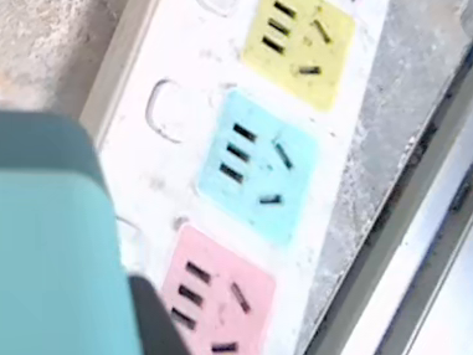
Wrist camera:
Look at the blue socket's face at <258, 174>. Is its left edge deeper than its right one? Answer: No.
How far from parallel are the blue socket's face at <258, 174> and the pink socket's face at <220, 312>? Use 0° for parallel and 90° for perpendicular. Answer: 1°.
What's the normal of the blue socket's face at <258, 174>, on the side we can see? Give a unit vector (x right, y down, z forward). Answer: (0.48, -0.02, -0.88)
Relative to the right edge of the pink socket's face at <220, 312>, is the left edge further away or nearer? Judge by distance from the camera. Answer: Nearer.
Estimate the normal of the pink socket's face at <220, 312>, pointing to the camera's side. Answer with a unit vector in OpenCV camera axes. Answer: (0.47, -0.02, -0.88)
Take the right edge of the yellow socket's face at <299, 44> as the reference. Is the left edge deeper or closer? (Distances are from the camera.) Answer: Closer.
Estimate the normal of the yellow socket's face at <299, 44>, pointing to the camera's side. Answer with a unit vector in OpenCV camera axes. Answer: (0.48, -0.02, -0.88)
